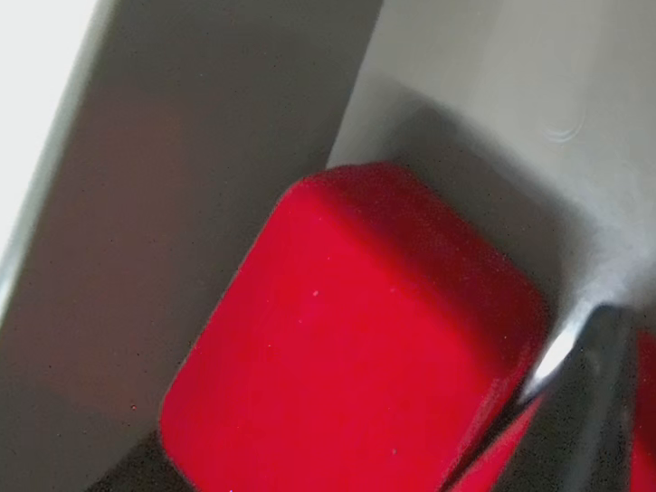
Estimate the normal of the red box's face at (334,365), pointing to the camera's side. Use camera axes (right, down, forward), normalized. [-0.59, 0.21, -0.78]
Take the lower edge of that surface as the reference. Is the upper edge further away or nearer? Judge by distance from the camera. Nearer.
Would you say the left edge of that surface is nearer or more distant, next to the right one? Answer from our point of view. More distant.
